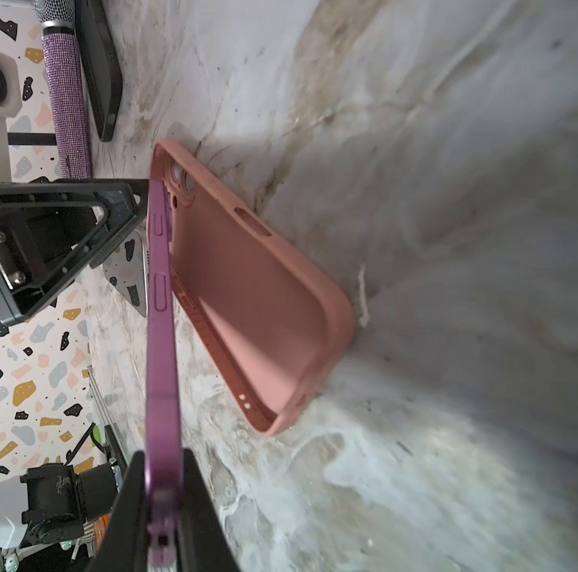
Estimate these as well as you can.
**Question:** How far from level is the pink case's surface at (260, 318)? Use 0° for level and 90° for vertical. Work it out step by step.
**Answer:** Normal (right, down, forward): x=-0.74, y=0.17, z=-0.66
Up: x=-0.72, y=0.15, z=-0.67
Result: 2°

